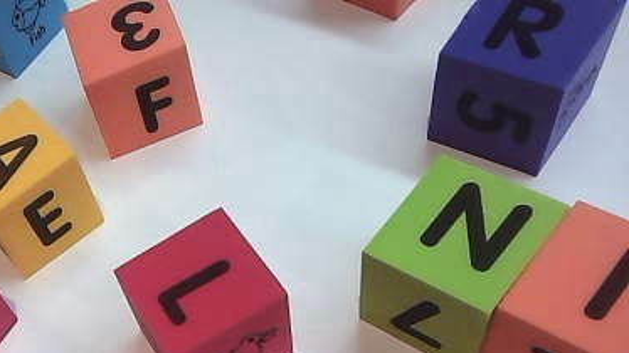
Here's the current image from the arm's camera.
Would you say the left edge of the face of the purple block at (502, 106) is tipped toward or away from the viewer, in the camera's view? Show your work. Normal (right, down, forward): x=-0.51, y=0.68, z=-0.53
Result: away
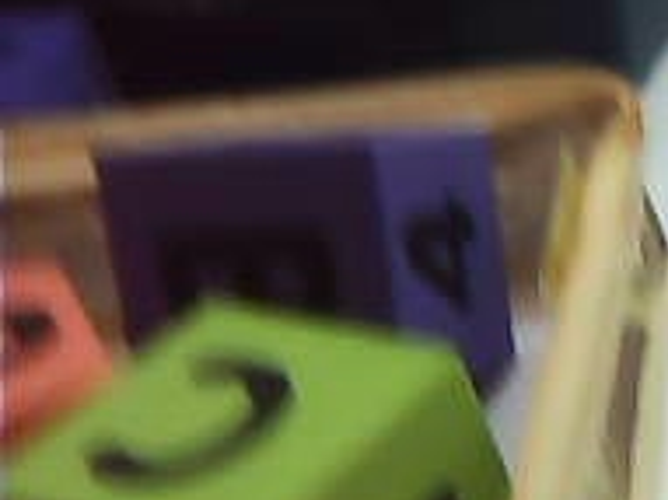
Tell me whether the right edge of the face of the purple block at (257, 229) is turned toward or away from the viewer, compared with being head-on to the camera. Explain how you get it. Normal (right, down, forward): x=-0.38, y=0.20, z=-0.90
Result: toward
